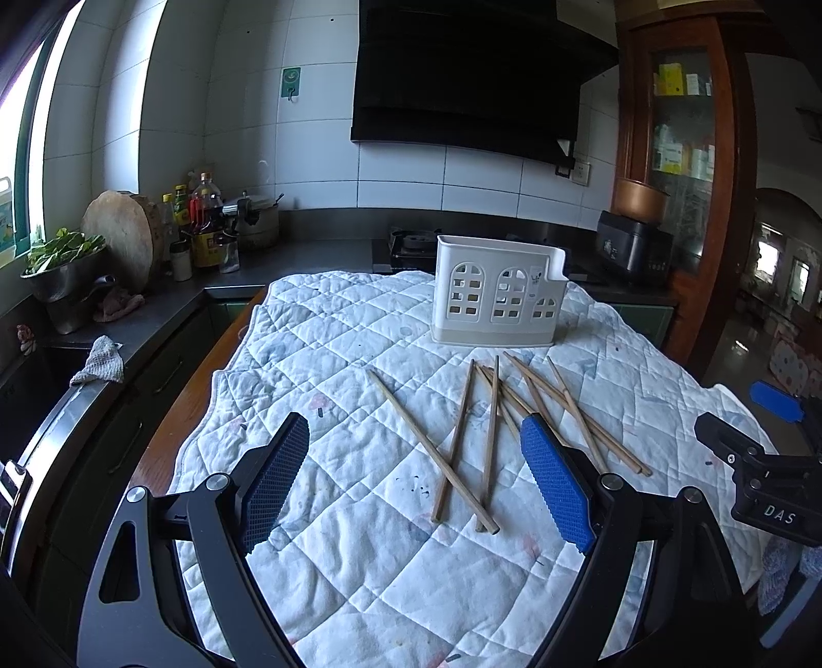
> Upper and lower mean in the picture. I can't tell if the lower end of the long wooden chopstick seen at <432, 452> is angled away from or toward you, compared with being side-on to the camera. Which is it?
Toward
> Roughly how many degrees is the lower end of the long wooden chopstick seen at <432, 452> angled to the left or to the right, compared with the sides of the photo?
Right by 38 degrees
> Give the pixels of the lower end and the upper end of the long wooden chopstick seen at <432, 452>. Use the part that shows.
<498, 531> and <369, 368>
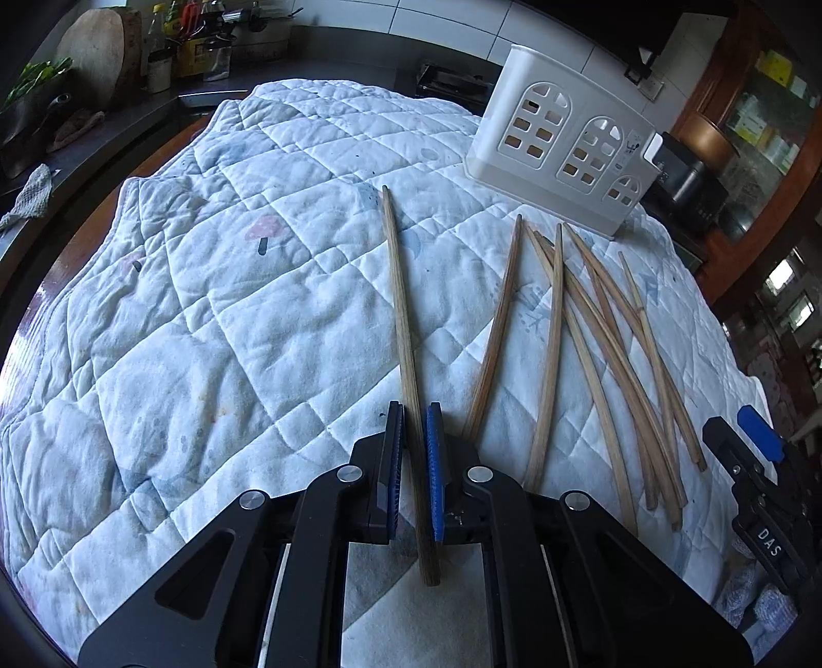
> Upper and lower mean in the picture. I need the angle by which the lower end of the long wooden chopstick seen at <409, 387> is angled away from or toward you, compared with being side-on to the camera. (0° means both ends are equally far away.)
Toward by 37 degrees
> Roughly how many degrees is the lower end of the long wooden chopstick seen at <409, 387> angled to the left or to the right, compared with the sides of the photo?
Right by 7 degrees
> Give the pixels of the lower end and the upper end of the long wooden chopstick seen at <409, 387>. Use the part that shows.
<433, 586> and <387, 185>
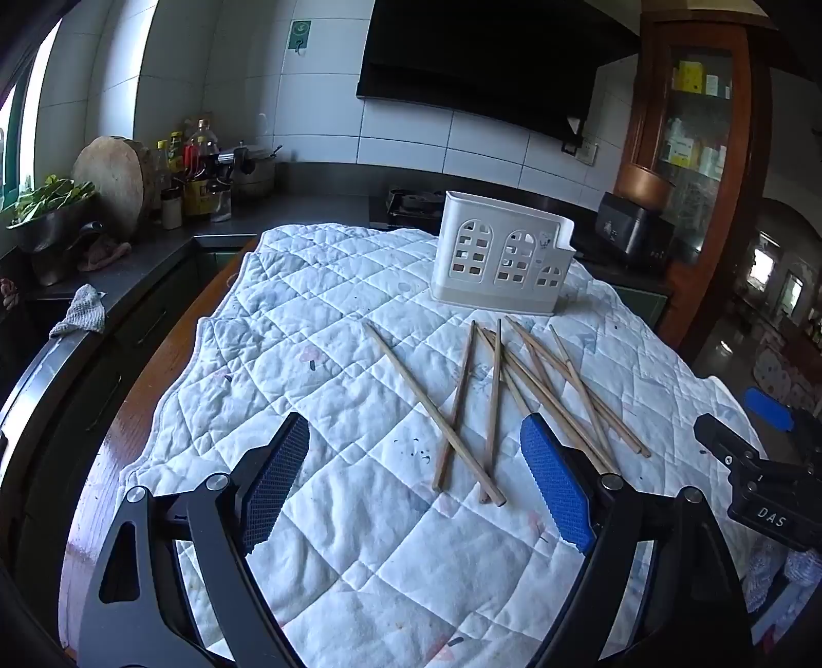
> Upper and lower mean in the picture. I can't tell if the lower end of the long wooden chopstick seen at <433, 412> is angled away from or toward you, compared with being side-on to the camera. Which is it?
Toward
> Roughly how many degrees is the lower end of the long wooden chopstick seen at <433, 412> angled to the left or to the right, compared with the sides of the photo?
Right by 37 degrees
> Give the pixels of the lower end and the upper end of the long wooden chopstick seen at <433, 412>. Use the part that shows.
<504, 503> and <365, 319>
